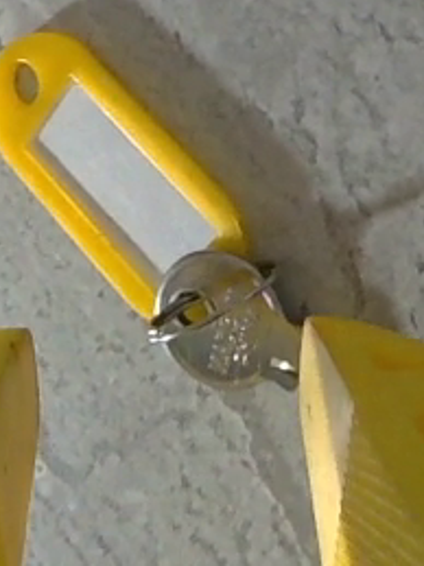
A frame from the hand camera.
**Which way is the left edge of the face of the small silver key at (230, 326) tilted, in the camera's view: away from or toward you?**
away

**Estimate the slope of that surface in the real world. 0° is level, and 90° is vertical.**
8°

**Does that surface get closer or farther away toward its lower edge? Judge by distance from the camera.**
farther away

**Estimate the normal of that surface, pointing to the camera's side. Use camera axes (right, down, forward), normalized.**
x=-0.41, y=0.39, z=-0.83

